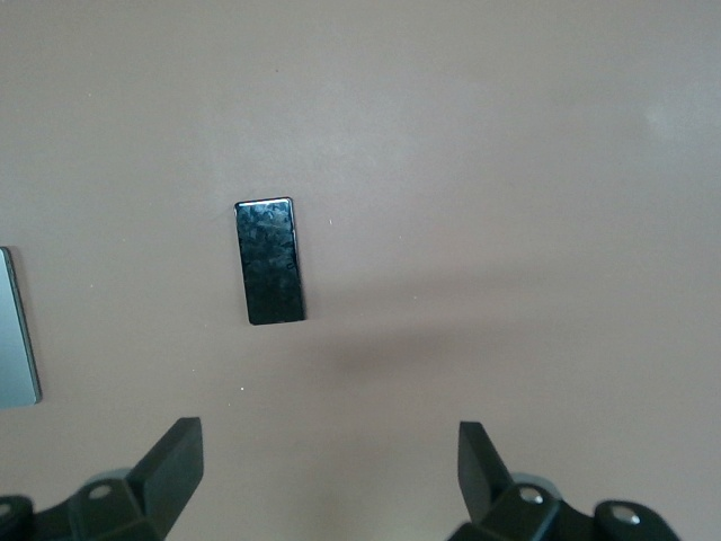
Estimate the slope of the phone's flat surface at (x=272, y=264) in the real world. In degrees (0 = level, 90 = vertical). 1 degree.
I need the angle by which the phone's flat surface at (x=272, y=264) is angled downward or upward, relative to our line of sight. Down by 6 degrees.
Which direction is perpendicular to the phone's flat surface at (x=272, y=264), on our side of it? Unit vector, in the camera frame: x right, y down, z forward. [-0.01, 0.12, -0.99]
